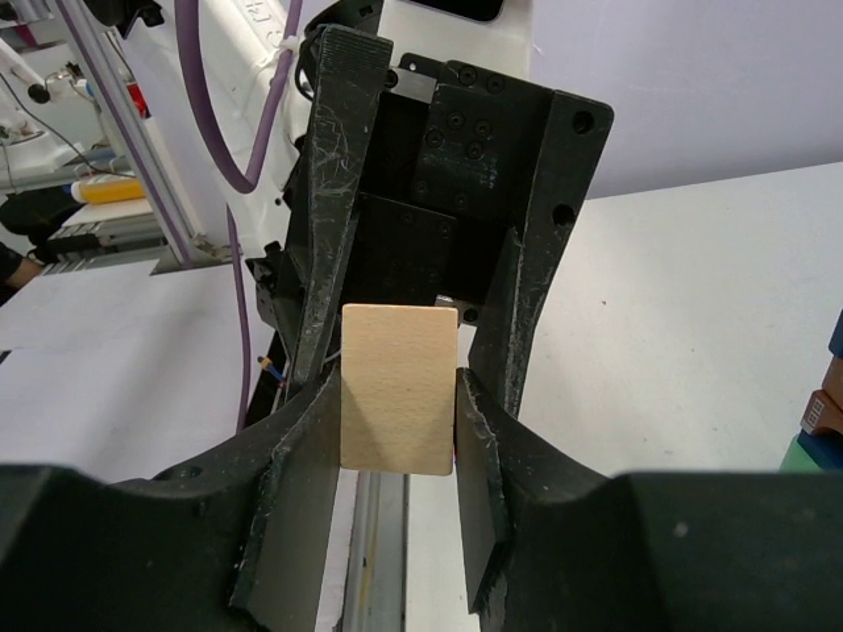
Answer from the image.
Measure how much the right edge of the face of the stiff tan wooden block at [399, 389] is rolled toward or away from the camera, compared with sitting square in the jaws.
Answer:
1° toward.
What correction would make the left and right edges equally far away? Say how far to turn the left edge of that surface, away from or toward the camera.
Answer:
Turn it 4° toward the camera.
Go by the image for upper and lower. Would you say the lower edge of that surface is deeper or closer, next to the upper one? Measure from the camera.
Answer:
Deeper.
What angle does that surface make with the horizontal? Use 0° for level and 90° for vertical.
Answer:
58°.
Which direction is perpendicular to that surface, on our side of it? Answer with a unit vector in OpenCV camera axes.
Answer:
x=-0.02, y=0.08, z=-1.00
